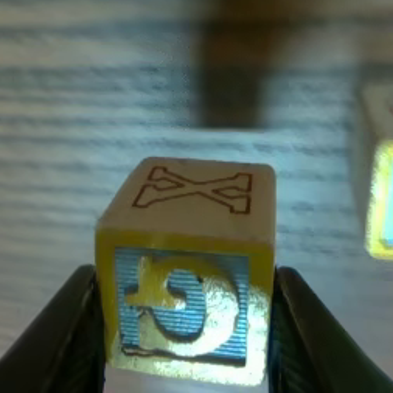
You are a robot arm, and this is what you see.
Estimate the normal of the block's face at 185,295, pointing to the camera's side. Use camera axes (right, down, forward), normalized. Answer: (-0.13, 0.45, -0.88)
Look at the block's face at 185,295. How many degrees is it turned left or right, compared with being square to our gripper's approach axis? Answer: 8° left.
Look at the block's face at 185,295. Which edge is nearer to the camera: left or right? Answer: Right.
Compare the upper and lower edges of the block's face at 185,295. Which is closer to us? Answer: Upper.
